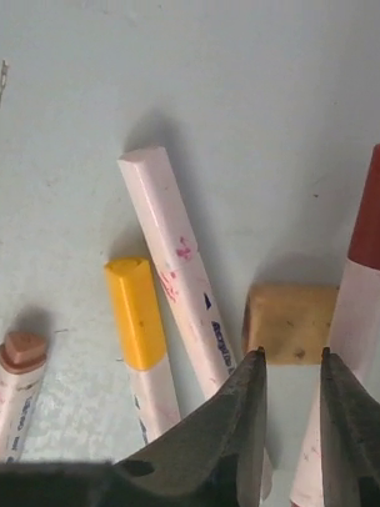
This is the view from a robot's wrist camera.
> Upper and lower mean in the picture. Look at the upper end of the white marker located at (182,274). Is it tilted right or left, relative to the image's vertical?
left
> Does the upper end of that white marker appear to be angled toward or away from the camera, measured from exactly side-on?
toward
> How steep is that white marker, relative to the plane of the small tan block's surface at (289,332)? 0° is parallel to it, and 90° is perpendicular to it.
1°
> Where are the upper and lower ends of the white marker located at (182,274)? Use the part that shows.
(138,149) and (224,392)
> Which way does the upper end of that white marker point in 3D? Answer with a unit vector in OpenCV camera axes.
x=-0.30, y=-0.90, z=-0.32
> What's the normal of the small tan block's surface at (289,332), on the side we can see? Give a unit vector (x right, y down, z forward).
x=-0.03, y=0.32, z=-0.95
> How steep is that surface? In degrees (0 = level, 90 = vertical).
4°
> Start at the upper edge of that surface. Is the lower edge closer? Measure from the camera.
no
